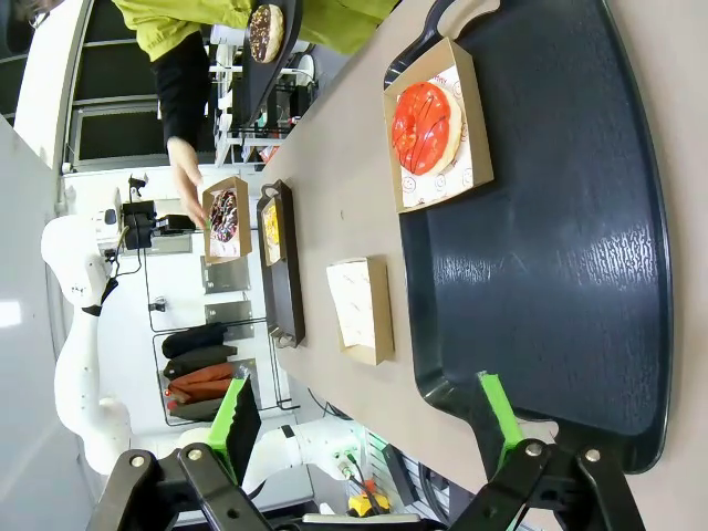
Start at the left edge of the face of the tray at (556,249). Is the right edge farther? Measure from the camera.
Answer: No.
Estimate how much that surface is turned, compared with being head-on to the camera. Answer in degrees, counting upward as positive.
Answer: -4
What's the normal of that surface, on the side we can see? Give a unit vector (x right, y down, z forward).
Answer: x=-0.90, y=0.08, z=-0.44
